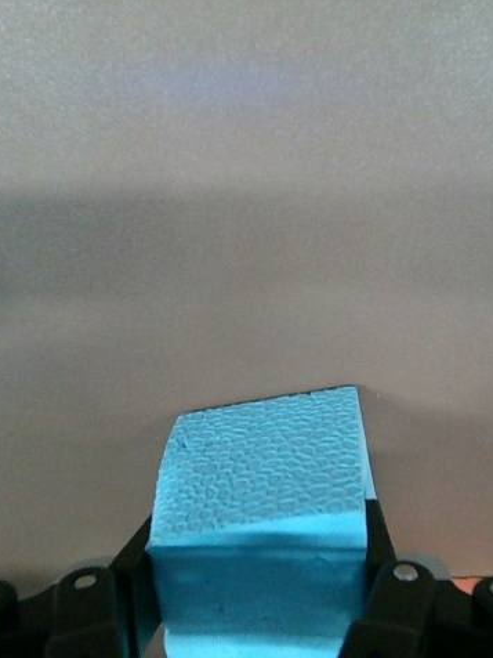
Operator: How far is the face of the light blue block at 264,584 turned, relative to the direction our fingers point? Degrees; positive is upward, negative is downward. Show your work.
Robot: Normal (right, down, forward): x=-0.11, y=0.30, z=-0.95
Fingers: x=0.09, y=-0.12, z=0.99
Result: -11
